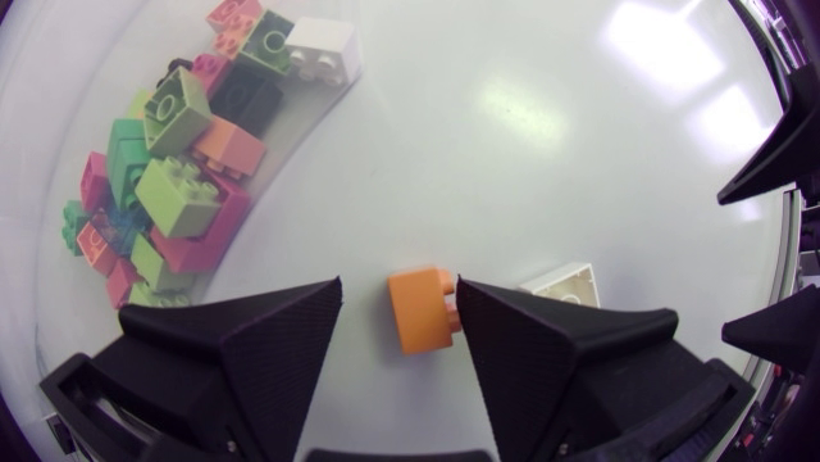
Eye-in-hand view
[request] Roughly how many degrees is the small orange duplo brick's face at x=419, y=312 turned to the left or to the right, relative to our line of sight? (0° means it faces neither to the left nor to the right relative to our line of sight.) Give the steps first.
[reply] Normal (right, down, forward): [-0.04, -0.05, -1.00]
Result: 0°
